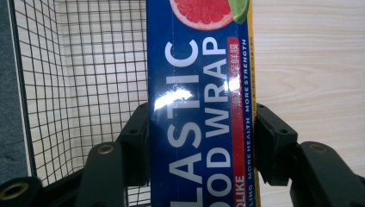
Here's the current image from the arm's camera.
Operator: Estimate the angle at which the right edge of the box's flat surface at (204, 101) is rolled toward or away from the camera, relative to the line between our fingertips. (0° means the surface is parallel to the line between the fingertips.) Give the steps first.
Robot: Normal (right, down, forward): [0.00, -0.06, -1.00]
Line between the fingertips: [1.00, 0.01, 0.00]
Result: 0°
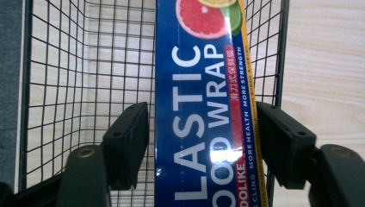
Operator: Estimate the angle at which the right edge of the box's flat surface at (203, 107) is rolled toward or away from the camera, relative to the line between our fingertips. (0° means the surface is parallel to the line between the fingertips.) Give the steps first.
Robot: Normal (right, down, forward): [0.07, -0.23, -0.97]
Line between the fingertips: [1.00, 0.01, 0.00]
Result: away by 4°
